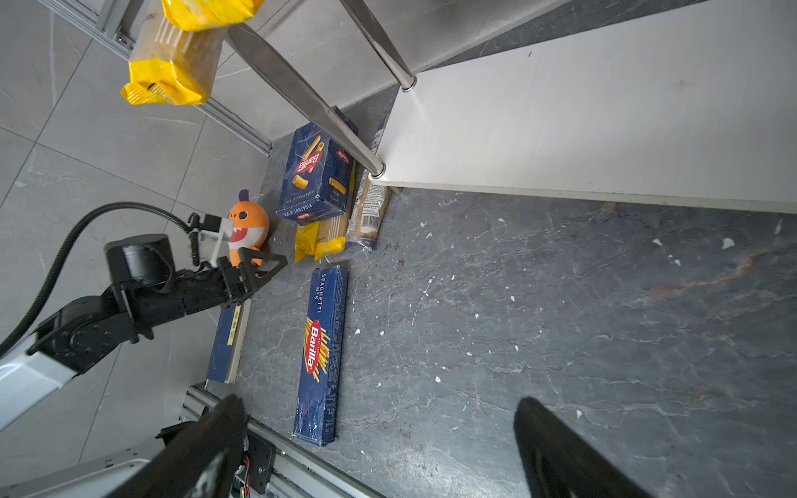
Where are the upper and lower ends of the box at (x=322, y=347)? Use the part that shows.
(x=329, y=265) and (x=313, y=445)

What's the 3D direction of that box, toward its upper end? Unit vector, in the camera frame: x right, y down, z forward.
[-0.01, -0.93, 0.37]

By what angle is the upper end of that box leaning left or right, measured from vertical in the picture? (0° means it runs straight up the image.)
5° right.

